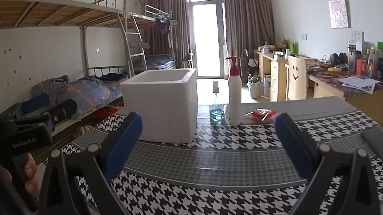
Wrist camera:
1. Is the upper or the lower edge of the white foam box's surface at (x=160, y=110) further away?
lower
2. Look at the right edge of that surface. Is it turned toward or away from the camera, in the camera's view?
toward
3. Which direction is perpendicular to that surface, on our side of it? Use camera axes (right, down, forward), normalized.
(-0.13, 0.41, -0.90)
